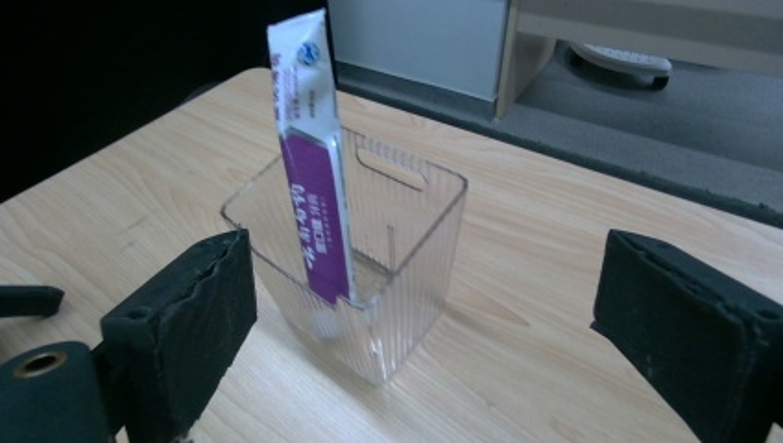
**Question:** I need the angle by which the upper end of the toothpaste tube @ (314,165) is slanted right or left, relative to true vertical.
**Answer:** 8 degrees right

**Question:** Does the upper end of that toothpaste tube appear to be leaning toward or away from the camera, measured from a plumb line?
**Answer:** Away

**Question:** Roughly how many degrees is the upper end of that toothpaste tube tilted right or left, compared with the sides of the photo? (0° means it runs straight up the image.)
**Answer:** 8 degrees left

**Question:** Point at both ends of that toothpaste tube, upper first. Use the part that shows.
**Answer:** (294,11) and (333,303)

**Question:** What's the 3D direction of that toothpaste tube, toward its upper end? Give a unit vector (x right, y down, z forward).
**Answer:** (-0.10, -0.97, -0.22)

